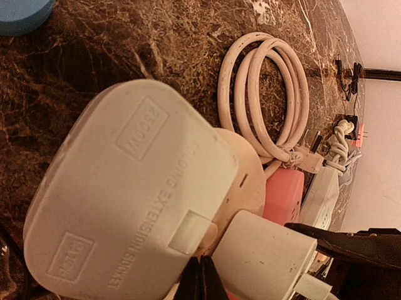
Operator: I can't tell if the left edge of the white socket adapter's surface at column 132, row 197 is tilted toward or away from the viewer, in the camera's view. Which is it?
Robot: Toward the viewer
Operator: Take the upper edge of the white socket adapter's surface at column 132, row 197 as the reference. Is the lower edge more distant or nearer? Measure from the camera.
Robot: More distant
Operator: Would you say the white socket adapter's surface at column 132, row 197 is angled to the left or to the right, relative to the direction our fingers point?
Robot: To the right
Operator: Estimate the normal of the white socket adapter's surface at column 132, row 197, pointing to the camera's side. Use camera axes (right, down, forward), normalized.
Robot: (0.64, 0.17, -0.75)
